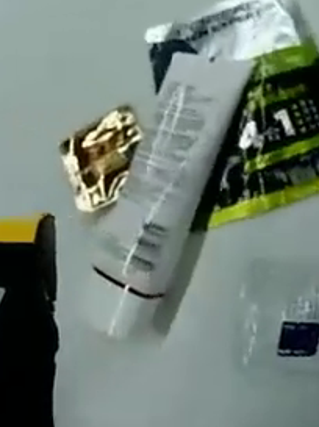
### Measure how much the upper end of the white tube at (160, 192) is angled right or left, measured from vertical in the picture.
22° right

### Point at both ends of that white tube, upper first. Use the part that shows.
(218, 49) and (103, 332)

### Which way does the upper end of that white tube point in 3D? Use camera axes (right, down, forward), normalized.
[0.37, -0.93, 0.06]

